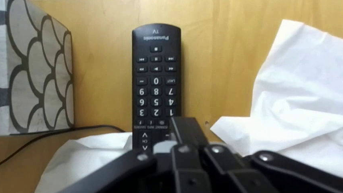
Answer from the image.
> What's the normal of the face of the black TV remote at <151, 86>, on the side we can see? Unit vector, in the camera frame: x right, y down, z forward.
x=-0.06, y=-0.04, z=-1.00
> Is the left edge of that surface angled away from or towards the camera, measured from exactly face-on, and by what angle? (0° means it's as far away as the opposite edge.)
away by 7°
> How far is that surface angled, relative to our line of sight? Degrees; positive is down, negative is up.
-4
